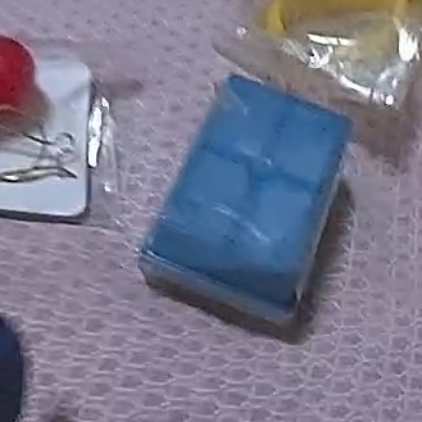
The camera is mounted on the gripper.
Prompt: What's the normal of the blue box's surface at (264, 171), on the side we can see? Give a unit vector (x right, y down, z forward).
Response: [0.15, -0.48, -0.86]

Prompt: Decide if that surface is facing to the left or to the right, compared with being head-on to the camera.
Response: Right.

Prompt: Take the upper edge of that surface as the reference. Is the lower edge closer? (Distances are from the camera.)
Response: Yes.

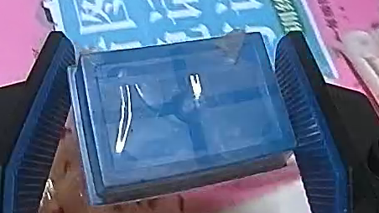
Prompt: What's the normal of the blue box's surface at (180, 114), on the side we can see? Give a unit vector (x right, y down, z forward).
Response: [0.15, -0.31, -0.94]

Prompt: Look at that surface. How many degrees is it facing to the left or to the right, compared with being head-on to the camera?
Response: 8 degrees right.

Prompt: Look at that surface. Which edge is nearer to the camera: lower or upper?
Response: Lower.

